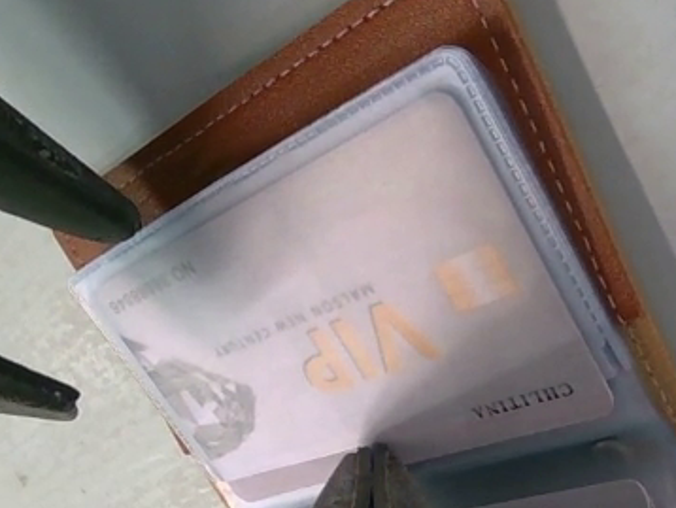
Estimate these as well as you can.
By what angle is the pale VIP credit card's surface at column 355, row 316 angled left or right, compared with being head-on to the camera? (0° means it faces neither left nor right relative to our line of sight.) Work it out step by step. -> Normal (right, down, forward): [-0.44, 0.33, -0.83]
Result: Left by 28 degrees.
